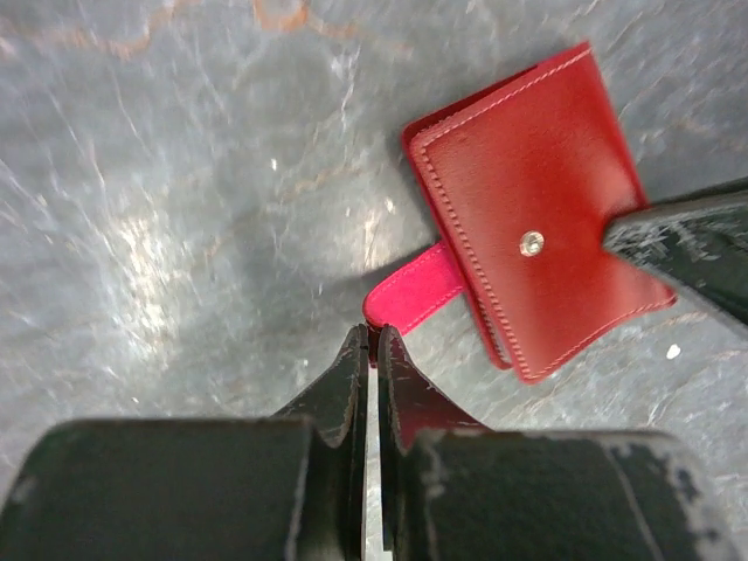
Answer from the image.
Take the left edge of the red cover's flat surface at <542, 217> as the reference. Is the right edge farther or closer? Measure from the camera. Farther
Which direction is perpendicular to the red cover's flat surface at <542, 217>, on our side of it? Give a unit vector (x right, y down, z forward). x=0.25, y=0.19, z=-0.95
